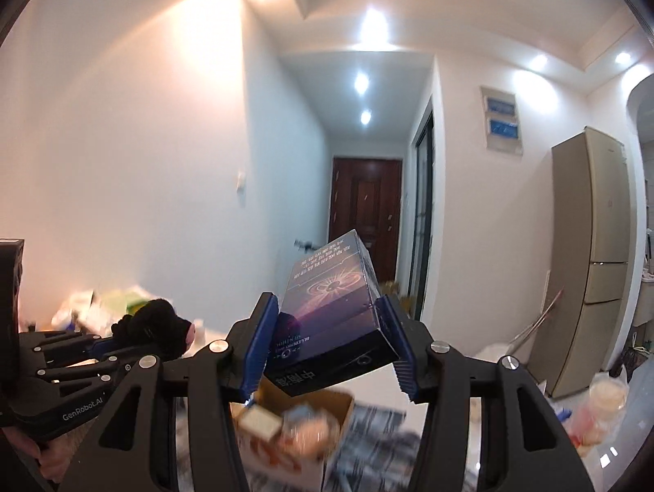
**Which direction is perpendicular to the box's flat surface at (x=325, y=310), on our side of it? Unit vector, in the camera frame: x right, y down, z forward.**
(-0.48, -0.79, -0.39)

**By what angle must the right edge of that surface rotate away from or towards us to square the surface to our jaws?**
Turn it away from us by 29 degrees

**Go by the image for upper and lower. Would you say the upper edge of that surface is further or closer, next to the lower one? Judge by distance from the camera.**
Further

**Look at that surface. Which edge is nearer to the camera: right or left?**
Right

